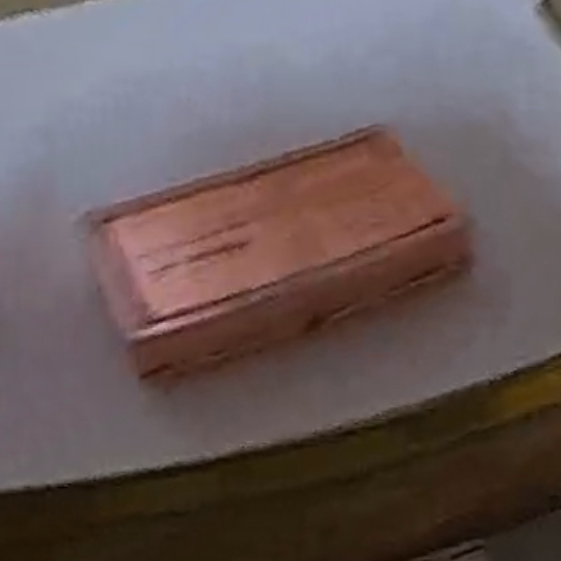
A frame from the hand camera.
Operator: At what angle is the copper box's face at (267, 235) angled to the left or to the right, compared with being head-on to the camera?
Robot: Left by 7°.
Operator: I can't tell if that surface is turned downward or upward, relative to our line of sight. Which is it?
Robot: Up.
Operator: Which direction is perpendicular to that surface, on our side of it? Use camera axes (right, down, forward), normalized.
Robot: (-0.08, -0.66, -0.74)
